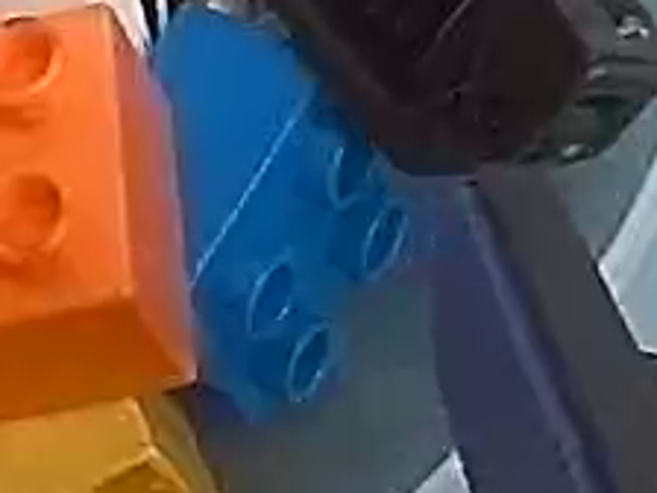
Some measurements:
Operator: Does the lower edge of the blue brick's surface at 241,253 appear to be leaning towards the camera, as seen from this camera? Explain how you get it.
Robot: Normal (right, down, forward): x=0.65, y=0.29, z=-0.70
Result: no
